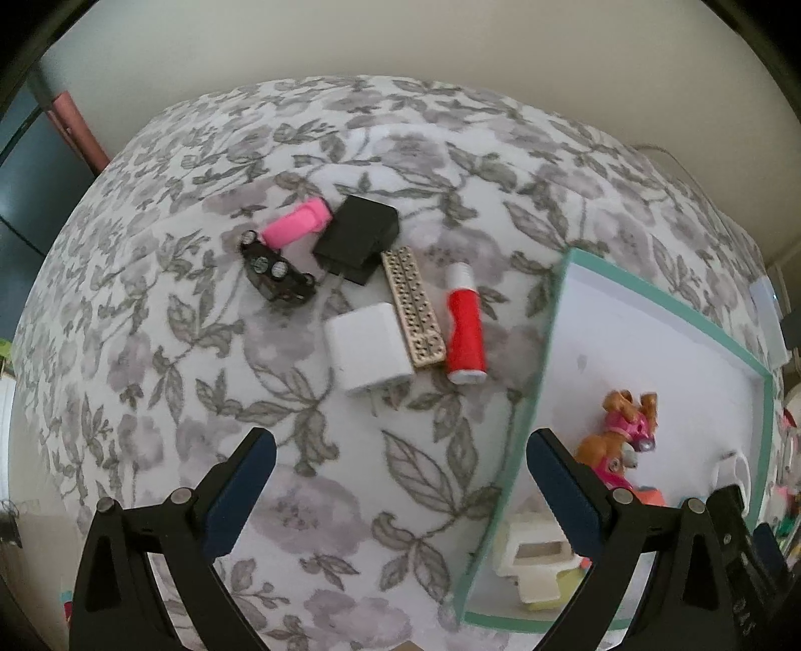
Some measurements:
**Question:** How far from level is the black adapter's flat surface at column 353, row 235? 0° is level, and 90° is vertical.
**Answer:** 7°

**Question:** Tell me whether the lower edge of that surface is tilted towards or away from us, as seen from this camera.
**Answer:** towards us

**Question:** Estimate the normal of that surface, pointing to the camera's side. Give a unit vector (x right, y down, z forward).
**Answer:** x=-0.06, y=-0.26, z=-0.96

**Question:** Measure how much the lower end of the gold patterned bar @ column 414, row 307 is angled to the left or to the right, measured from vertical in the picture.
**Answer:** to the right by 17°

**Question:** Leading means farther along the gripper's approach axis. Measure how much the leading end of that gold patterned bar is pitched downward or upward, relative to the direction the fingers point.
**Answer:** upward by 55°

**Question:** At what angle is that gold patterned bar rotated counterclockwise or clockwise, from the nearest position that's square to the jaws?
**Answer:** counterclockwise by 18°

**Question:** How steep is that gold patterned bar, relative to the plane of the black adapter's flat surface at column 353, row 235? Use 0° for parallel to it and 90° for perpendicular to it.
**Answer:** 7°

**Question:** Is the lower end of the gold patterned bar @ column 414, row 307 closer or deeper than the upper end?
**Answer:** closer

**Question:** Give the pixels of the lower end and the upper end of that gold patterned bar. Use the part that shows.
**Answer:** column 431, row 365 and column 395, row 249

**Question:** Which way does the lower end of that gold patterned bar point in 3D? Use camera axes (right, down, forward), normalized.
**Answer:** x=0.25, y=0.89, z=-0.38

